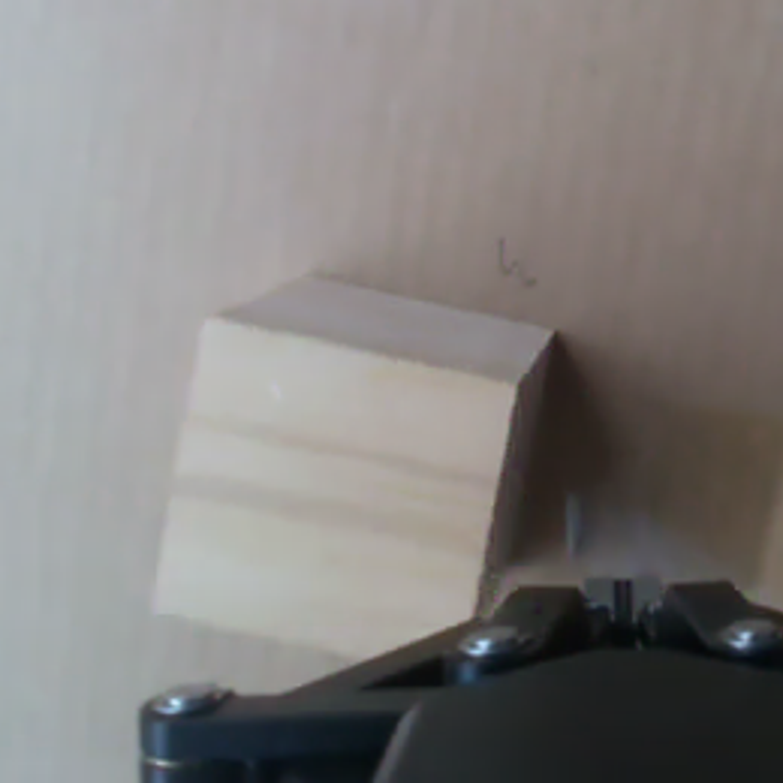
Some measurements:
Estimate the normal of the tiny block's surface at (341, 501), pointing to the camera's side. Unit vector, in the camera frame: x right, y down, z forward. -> (-0.24, 0.20, -0.95)
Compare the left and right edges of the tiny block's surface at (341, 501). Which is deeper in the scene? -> the left edge
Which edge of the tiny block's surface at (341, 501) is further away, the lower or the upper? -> the lower edge
